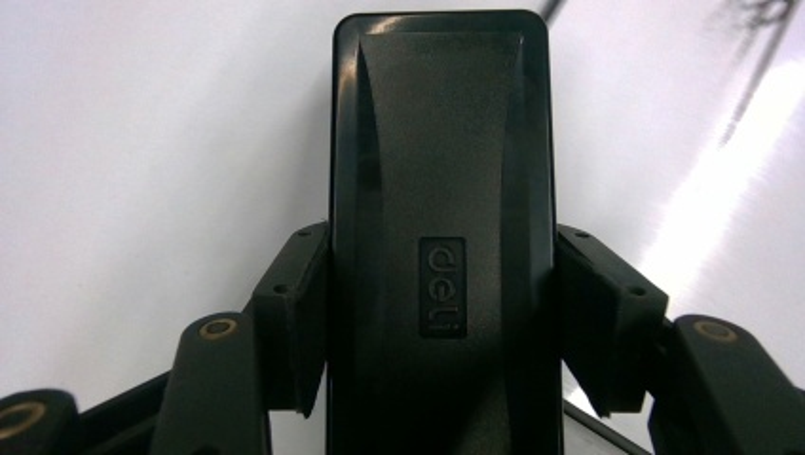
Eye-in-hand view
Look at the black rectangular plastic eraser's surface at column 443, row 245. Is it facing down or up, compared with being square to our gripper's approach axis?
up
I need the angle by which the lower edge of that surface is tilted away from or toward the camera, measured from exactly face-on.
3° toward the camera
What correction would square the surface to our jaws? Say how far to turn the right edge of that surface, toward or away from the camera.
turn it 2° away from the camera
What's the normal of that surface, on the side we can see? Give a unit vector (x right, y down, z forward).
(-0.03, -0.10, -0.99)
